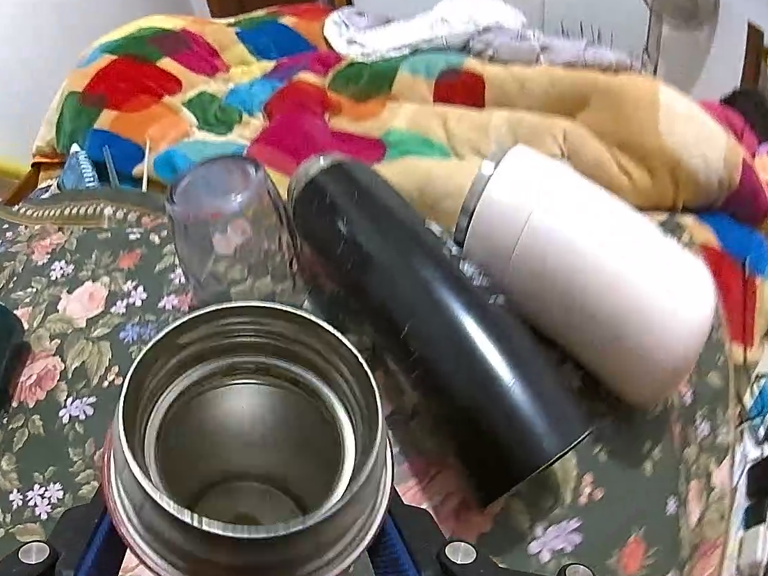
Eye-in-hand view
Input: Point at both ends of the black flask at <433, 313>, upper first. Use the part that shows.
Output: <299, 170> and <546, 471>
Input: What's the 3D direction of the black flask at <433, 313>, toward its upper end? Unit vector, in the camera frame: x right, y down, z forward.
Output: [-0.53, -0.64, 0.55]
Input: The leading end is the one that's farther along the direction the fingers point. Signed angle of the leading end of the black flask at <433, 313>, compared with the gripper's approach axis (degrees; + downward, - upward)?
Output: -37
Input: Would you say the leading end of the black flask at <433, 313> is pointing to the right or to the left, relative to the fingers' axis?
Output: to the left
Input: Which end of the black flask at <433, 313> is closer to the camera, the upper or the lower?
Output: the lower end
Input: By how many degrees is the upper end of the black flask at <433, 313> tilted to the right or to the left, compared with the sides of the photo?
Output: to the left by 39 deg
